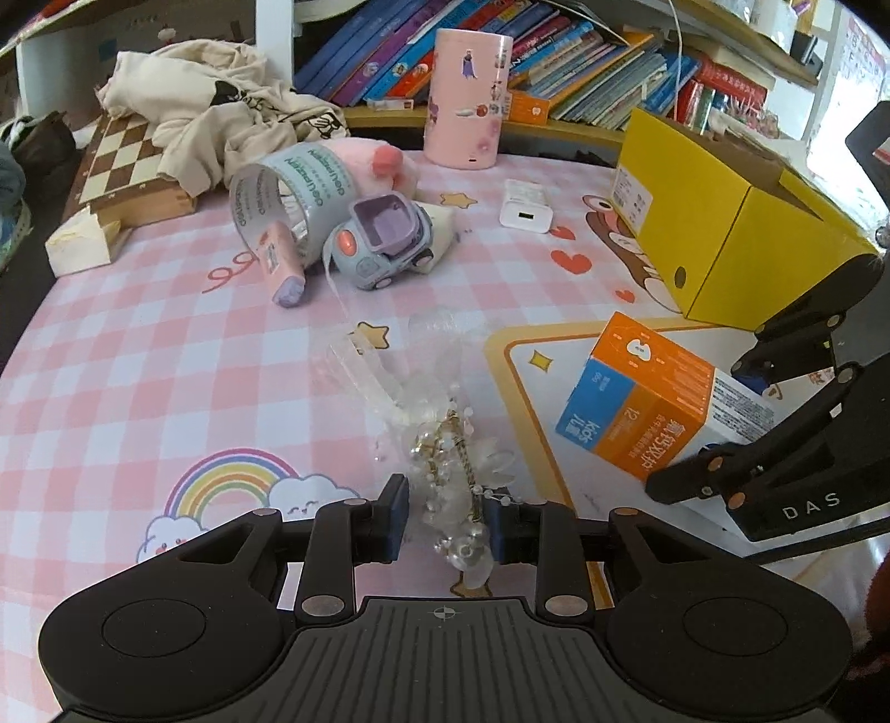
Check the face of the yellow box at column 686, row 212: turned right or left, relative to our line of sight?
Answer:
left
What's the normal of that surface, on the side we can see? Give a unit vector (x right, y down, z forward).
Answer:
[-1.00, -0.04, -0.09]
